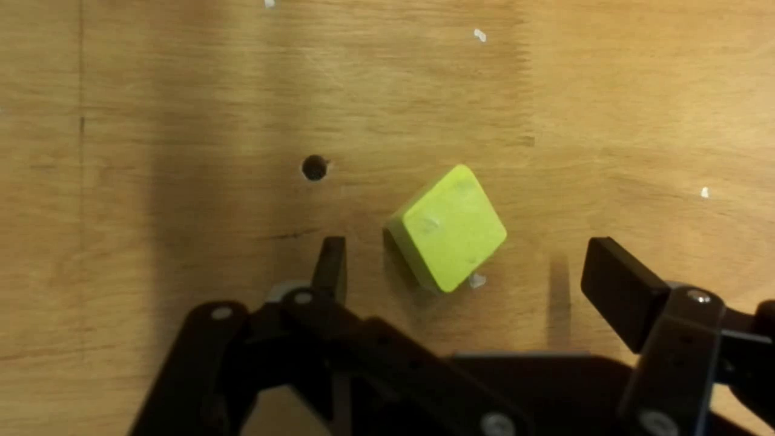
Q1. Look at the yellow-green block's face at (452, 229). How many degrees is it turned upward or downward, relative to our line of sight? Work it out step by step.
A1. Normal (right, down, forward): (0.21, -0.04, -0.98)
Result: Up by 1°

